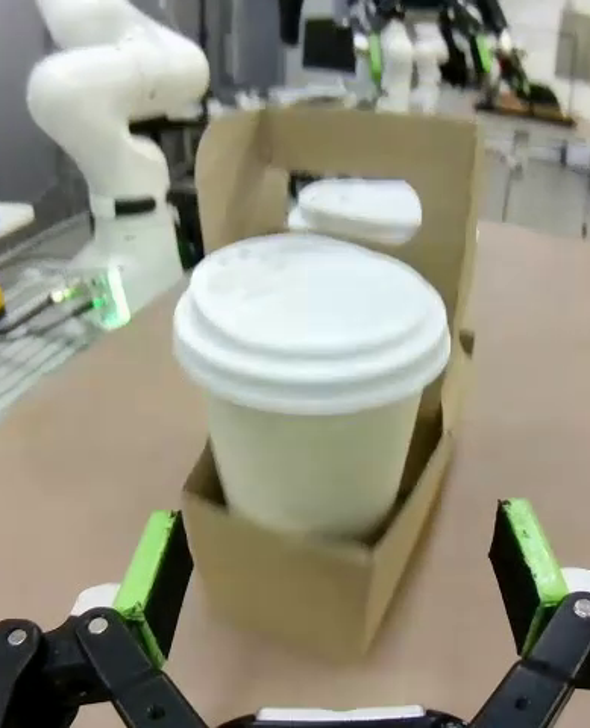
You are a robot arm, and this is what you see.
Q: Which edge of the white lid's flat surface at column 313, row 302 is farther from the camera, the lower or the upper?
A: upper
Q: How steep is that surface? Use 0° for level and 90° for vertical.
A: 9 deg
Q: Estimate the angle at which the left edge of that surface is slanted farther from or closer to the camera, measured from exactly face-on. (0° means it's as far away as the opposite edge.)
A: closer by 4 deg
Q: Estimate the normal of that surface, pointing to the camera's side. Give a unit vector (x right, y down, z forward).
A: (0.01, -0.75, -0.66)
